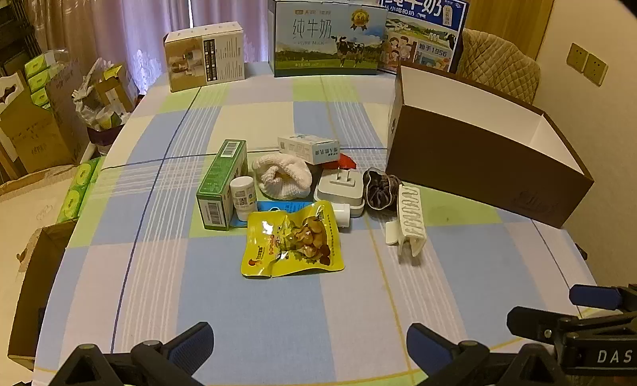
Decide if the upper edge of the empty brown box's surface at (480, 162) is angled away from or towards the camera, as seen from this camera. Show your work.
Normal (right, down, forward): [-0.22, 0.65, -0.72]
Result: towards
